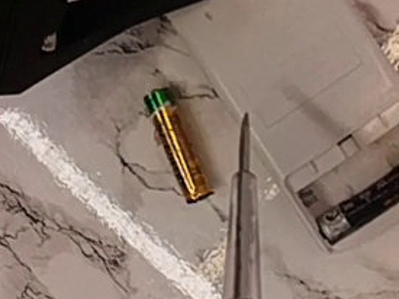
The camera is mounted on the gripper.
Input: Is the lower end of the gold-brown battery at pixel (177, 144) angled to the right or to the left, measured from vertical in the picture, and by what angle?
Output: To the right by 23 degrees.
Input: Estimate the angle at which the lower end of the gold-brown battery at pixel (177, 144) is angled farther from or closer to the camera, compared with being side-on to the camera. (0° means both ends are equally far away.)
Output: Closer to the camera by 4 degrees.
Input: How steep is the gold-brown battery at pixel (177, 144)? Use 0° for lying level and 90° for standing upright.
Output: 0 degrees.
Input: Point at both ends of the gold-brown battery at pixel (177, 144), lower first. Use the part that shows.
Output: (201, 199) and (154, 90)
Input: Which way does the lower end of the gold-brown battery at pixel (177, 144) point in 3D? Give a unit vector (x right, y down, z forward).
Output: (0.40, 0.92, -0.04)
